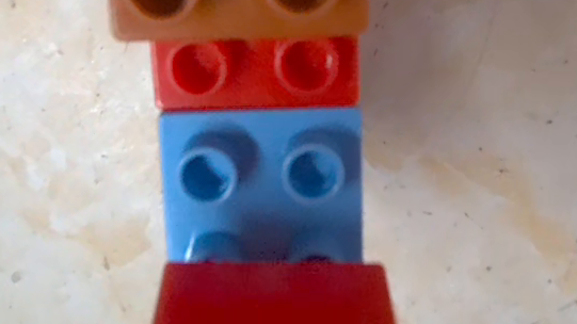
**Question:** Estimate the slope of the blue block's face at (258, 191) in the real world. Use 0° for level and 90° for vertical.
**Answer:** 4°

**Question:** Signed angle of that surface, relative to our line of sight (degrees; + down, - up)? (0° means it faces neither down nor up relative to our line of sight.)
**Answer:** 23

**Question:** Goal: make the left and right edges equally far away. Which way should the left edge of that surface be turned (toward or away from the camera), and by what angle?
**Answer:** Turn it 4° toward the camera

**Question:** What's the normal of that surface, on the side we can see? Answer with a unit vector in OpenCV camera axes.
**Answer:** x=-0.02, y=0.36, z=-0.93

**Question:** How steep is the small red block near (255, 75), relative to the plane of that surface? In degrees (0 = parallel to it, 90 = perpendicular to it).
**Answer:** 0°

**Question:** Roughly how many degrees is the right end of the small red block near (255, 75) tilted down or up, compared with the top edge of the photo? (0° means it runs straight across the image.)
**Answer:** 2° up

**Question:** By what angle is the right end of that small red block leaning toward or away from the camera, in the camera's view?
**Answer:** 4° toward

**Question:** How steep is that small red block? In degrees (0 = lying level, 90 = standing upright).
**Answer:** 0°

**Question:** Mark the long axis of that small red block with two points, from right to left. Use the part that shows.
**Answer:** (359, 71) and (152, 78)

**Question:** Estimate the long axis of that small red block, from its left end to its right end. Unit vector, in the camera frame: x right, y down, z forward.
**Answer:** x=1.00, y=-0.03, z=-0.03

